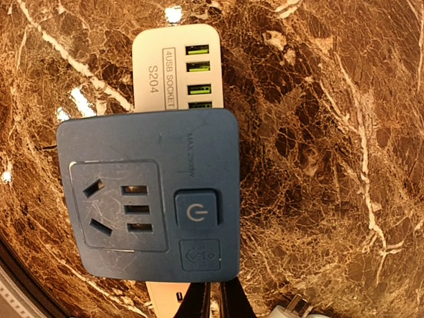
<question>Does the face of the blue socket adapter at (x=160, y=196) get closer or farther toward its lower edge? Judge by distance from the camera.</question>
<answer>farther</answer>
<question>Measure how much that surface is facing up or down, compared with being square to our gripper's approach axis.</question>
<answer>16° up</answer>
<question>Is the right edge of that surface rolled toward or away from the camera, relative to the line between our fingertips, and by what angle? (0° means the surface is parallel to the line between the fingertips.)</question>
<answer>1° away from the camera</answer>
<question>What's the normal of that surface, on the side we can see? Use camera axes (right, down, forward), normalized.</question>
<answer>x=0.00, y=0.20, z=-0.98</answer>
